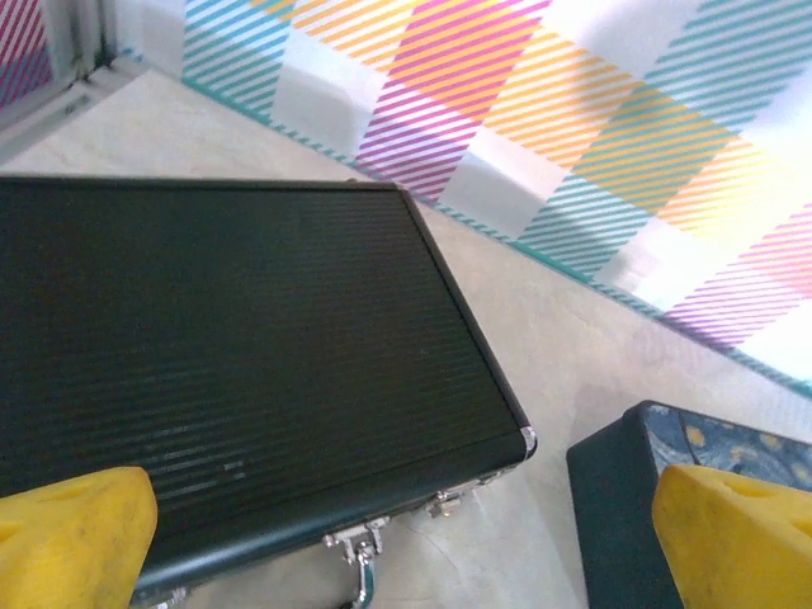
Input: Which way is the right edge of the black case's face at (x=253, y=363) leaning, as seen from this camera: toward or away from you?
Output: Away.
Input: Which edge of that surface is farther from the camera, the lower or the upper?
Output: Upper.
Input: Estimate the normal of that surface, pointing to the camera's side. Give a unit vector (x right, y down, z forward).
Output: x=0.37, y=-0.57, z=-0.74
